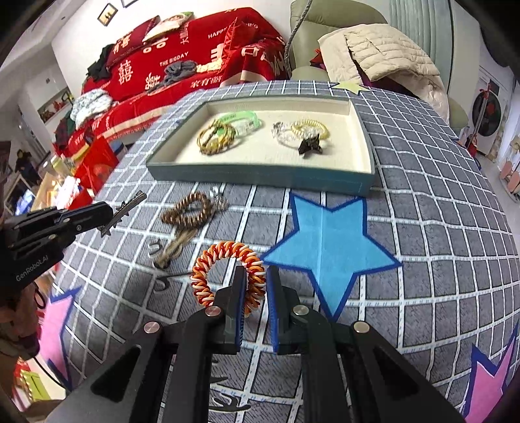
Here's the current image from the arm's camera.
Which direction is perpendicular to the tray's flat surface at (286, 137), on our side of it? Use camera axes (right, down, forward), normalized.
(-0.13, -0.60, -0.79)
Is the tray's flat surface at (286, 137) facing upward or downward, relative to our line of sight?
Up
